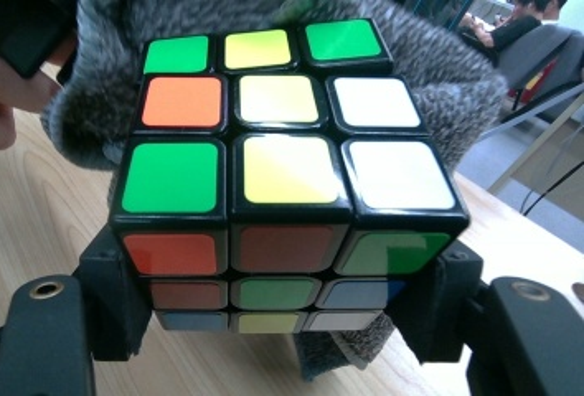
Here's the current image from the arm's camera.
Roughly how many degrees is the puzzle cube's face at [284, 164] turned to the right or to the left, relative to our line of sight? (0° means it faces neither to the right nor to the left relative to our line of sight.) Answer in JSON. {"direction": "right", "degrees": 9}
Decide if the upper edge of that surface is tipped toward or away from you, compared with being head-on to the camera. away
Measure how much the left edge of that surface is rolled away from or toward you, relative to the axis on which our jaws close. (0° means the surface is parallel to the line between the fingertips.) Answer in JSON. {"direction": "none", "degrees": 0}
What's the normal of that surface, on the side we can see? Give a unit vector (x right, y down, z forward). x=0.14, y=-0.52, z=-0.84
